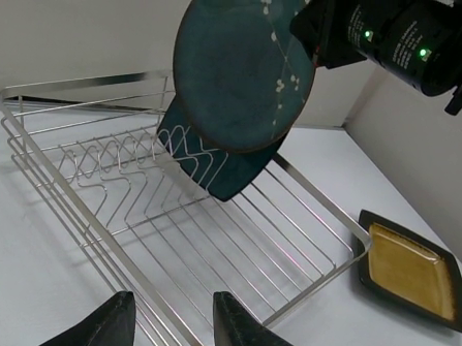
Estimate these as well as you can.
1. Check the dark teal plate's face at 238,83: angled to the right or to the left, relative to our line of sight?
Left
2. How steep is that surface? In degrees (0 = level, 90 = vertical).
80 degrees
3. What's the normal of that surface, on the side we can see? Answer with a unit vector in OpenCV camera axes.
(-0.63, 0.03, -0.77)
